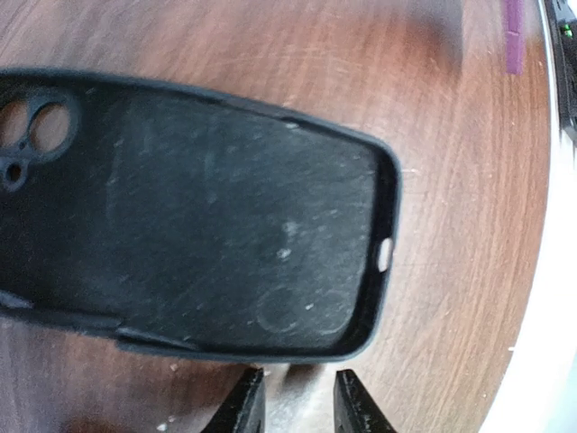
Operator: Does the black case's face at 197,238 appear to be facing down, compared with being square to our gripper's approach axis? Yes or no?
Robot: no
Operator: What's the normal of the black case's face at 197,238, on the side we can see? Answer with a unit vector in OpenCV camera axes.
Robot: [0.30, 0.00, -0.95]
